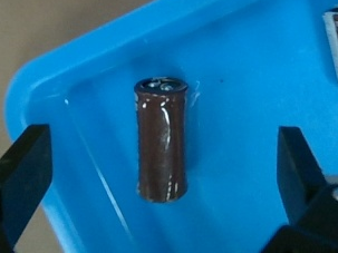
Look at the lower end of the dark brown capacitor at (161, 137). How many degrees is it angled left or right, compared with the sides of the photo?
2 degrees right.

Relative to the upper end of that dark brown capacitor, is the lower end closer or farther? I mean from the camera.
Farther.

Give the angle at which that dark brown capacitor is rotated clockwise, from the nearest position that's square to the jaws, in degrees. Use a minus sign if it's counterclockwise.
-1

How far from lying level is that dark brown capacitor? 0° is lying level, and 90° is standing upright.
1 degree.

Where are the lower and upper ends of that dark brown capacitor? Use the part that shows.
(164, 202) and (159, 77)

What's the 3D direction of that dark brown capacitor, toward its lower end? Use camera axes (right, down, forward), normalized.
[0.04, 0.92, 0.39]

